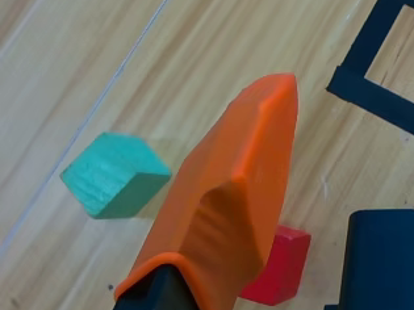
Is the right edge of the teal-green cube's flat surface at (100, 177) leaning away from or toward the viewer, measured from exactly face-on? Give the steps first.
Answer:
Normal (right, down, forward): x=-0.47, y=-0.11, z=-0.88
Result: toward the viewer
